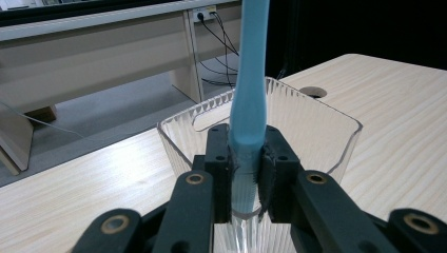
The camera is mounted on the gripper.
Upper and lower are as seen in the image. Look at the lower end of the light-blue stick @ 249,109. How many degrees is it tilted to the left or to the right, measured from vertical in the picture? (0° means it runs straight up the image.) 4° to the left
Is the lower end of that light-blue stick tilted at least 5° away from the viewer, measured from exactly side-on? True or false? true
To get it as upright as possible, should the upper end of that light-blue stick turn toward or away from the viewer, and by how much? turn it 14° toward the viewer
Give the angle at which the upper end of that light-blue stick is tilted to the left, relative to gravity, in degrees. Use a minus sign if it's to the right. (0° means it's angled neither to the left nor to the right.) -6
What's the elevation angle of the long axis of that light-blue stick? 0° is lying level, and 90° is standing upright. 75°
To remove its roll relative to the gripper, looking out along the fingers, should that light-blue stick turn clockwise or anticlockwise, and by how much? turn it 2° anticlockwise
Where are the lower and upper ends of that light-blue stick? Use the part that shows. 241,212 and 256,0
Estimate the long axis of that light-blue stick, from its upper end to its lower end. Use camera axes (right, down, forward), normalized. x=-0.03, y=0.94, z=0.34
